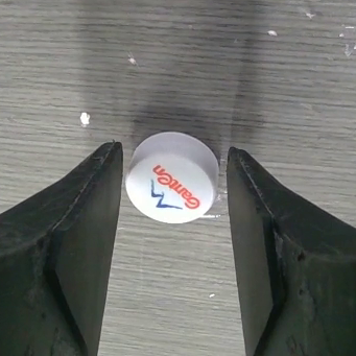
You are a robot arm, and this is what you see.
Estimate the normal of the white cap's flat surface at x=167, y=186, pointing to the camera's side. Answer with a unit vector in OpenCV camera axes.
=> (-0.12, 0.55, -0.83)
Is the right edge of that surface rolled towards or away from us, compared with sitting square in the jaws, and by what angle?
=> Towards by 6 deg.
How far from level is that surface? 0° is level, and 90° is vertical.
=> 4 deg.
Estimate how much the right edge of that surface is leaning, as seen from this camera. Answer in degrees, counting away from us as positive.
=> -9
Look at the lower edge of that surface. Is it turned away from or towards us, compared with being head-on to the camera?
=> Away.
